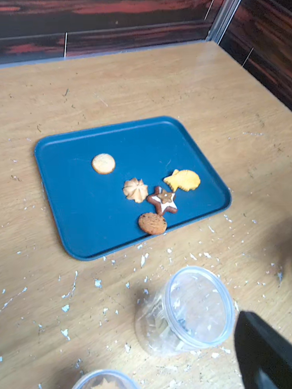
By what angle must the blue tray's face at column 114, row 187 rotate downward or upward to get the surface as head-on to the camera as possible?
turn it 35 deg downward
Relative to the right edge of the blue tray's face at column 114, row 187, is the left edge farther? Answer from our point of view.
no
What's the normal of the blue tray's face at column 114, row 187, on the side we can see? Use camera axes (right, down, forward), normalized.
[0.30, -0.54, -0.79]
